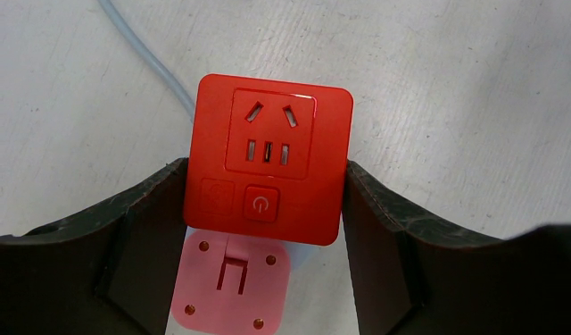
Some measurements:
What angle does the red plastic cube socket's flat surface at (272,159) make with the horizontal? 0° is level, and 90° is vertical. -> 3°
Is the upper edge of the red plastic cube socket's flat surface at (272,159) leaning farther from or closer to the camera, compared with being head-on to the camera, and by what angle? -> closer to the camera by 2°
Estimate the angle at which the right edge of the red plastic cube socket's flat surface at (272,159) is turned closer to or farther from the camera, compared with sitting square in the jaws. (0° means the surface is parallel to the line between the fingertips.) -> closer to the camera by 1°
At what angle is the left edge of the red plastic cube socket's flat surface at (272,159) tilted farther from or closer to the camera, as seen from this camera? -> farther from the camera by 3°
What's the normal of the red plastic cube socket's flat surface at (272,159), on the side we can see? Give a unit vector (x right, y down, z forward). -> x=-0.01, y=0.06, z=-1.00
